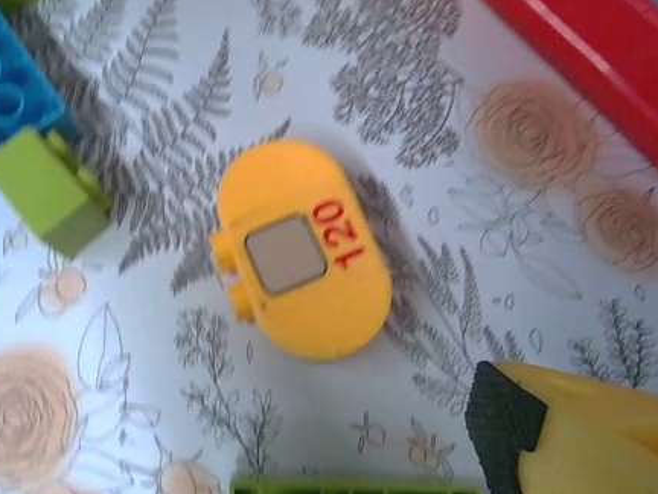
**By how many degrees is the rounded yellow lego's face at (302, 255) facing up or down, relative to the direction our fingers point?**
44° up

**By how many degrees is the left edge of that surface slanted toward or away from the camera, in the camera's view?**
5° toward the camera

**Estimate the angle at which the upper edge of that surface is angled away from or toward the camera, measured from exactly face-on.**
11° away from the camera

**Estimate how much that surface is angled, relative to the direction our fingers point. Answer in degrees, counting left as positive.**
6

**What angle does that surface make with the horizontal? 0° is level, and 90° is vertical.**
0°

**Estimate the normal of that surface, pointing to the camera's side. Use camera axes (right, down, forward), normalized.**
x=0.13, y=-0.21, z=-0.97

